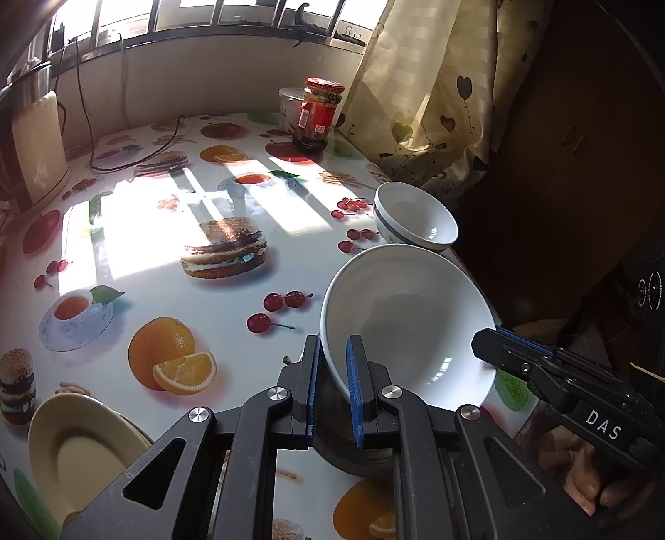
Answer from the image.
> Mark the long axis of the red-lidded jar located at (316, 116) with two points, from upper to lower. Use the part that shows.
(327, 79) and (306, 153)
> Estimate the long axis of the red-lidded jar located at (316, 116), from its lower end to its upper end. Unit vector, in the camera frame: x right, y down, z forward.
[0.28, -0.62, -0.74]
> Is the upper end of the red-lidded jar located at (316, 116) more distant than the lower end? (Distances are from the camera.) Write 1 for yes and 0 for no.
0
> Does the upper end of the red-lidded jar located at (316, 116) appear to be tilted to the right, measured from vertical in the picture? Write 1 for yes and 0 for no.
1
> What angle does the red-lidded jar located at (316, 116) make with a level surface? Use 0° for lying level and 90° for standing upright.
89 degrees
